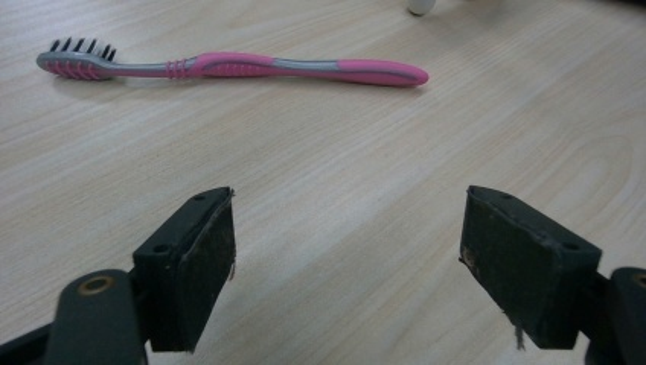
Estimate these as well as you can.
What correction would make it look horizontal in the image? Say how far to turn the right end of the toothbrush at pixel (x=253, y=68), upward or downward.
turn it 1 degree upward

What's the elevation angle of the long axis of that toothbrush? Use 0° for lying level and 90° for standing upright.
0 degrees

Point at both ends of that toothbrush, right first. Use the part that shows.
(x=428, y=72) and (x=37, y=63)

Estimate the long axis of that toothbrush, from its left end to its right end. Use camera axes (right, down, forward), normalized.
(0.99, -0.02, 0.14)

